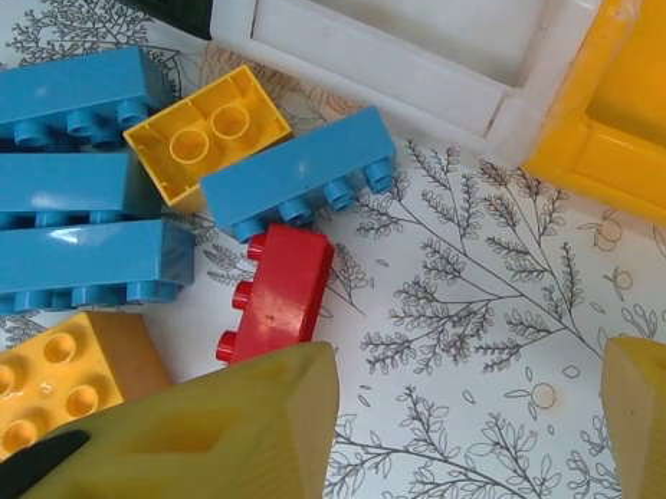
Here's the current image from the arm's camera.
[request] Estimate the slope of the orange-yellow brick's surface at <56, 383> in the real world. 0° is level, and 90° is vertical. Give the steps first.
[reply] Normal (right, down, forward): x=-0.08, y=-0.16, z=-0.98
Up: x=-0.09, y=-0.11, z=-0.99
Result: 3 degrees.
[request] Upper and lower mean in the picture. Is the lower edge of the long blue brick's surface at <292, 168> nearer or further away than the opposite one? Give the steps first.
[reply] Normal (right, down, forward): x=-0.09, y=-0.11, z=-0.99
Result: Nearer.
